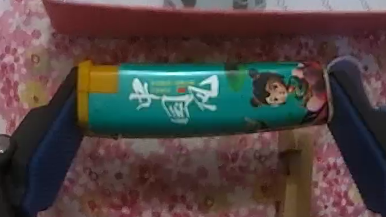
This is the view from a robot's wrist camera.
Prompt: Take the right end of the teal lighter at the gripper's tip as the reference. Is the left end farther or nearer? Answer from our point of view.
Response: nearer

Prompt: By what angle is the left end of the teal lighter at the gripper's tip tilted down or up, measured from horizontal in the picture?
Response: 2° down

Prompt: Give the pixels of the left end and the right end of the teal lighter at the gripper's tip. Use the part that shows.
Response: [76, 100] and [328, 91]

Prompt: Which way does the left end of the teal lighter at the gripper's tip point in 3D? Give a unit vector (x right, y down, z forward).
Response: (-0.99, 0.03, -0.12)

